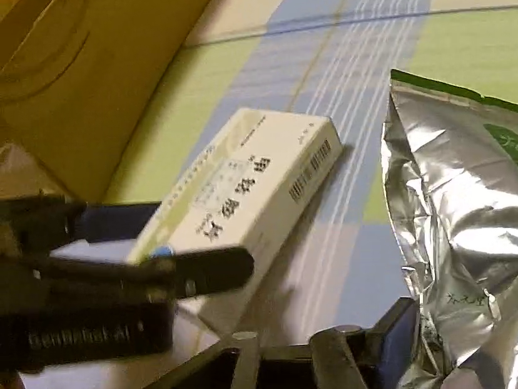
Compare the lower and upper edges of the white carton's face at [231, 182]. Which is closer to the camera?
lower

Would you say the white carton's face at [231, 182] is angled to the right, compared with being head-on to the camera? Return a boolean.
false

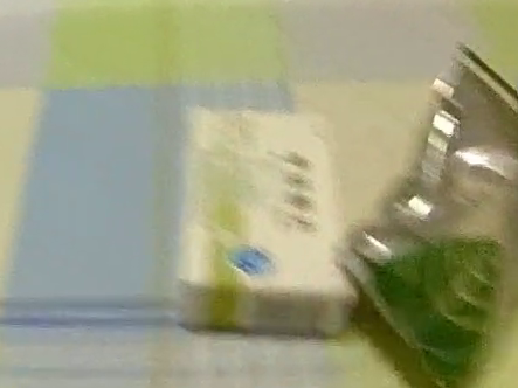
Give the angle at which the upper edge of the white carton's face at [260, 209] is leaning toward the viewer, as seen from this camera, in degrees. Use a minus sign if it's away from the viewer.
-49

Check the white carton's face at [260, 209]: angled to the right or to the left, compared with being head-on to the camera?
right

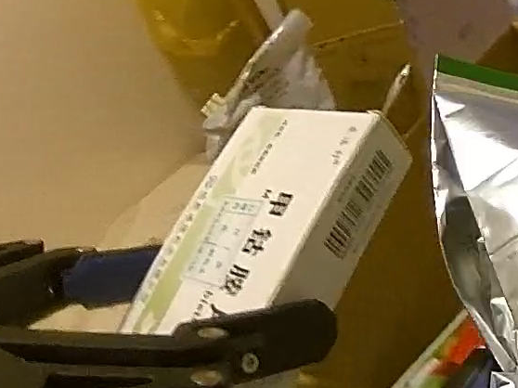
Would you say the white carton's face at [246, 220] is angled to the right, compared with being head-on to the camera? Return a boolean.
false

